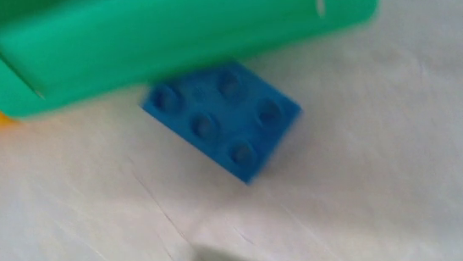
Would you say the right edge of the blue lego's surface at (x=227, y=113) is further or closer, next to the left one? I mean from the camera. closer
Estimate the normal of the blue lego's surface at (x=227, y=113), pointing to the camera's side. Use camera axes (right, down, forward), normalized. x=-0.17, y=0.03, z=-0.99
